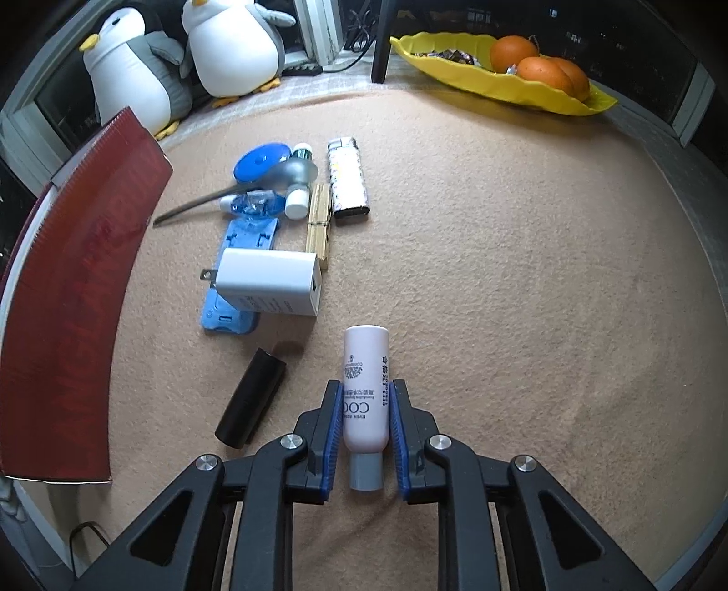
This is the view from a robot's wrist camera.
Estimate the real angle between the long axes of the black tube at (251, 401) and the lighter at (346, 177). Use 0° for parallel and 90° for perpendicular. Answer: 34°
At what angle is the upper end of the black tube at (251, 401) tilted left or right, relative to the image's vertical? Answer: Right by 28°
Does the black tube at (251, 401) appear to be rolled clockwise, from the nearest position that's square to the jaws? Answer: Yes
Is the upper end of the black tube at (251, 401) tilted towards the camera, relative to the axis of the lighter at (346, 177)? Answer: Yes
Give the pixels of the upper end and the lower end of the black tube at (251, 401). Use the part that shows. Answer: (275, 357) and (228, 446)
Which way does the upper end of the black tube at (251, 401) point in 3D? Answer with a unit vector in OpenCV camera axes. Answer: [0.45, -0.82, 0.34]
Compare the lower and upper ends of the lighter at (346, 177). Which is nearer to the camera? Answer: The lower end
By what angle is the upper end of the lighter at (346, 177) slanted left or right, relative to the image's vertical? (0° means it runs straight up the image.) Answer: Left by 7°
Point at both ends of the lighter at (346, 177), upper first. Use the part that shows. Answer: (341, 137) and (351, 217)
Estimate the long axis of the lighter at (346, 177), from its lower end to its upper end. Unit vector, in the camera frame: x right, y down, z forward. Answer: [-0.12, -0.89, 0.44]
